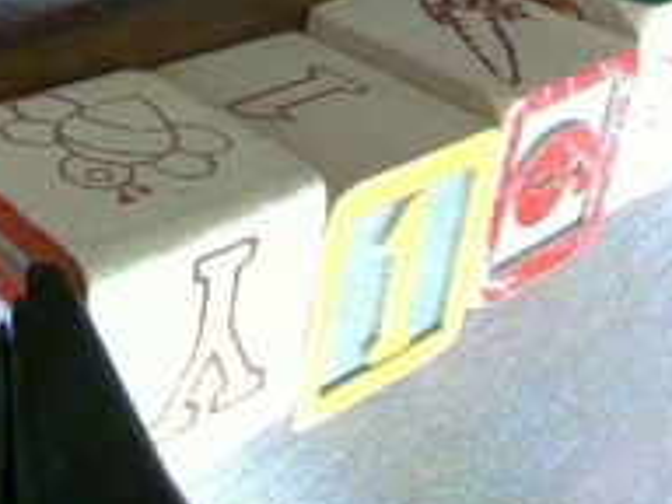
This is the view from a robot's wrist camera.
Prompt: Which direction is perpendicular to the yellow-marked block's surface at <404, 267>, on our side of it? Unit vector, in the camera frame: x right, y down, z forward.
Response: x=0.74, y=0.44, z=-0.50

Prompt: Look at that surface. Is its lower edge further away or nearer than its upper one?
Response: Further away

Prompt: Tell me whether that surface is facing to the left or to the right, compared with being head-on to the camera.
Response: To the right

